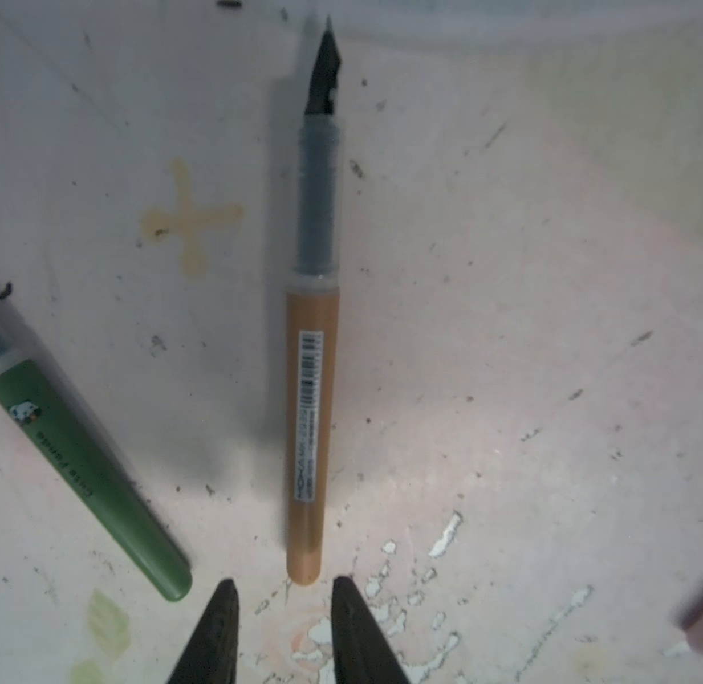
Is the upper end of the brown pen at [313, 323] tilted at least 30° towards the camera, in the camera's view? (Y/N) N
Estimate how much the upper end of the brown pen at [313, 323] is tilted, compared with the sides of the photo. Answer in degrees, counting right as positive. 2
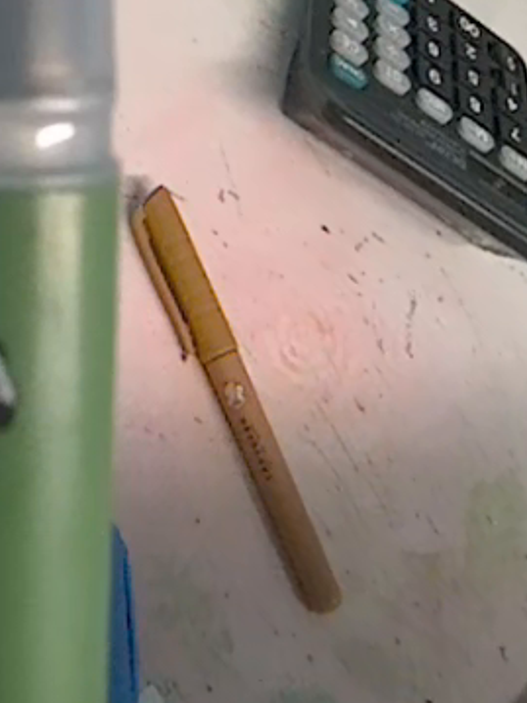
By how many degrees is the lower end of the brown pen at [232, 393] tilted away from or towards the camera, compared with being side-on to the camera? 3° towards the camera
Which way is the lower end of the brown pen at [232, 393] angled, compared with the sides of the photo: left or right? right
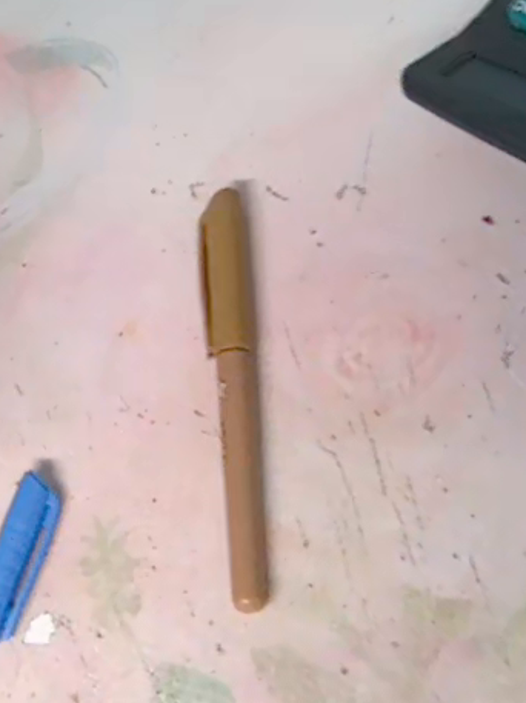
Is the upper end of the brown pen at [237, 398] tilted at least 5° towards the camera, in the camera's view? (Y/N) N
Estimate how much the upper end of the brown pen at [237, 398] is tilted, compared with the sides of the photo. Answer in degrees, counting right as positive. -5
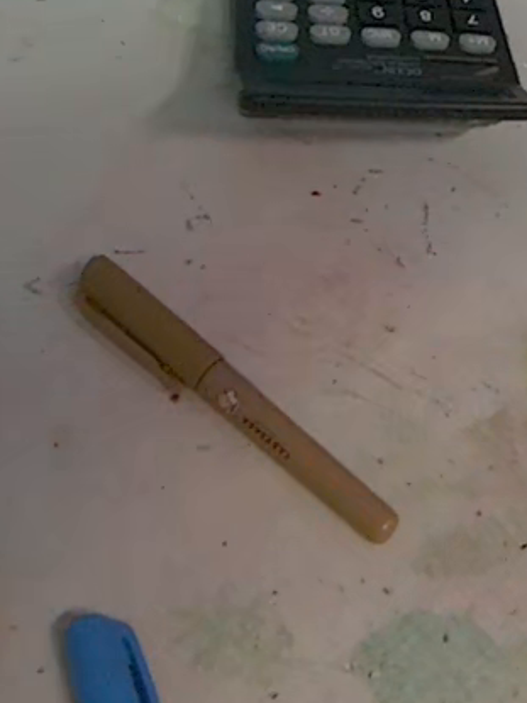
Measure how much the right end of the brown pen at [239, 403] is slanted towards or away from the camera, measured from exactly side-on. 17° towards the camera
